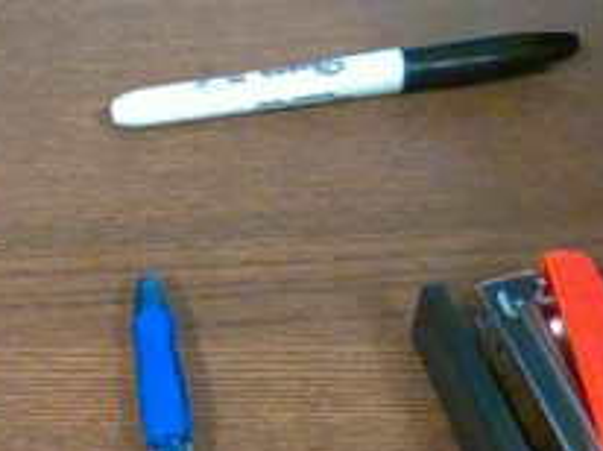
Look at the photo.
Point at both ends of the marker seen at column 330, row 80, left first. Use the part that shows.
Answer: column 112, row 113 and column 578, row 44
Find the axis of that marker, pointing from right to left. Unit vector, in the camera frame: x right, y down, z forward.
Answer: [-0.99, 0.09, -0.13]
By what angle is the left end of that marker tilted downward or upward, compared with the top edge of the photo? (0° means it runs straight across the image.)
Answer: 8 degrees downward.
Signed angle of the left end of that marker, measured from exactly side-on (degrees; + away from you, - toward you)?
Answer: -10
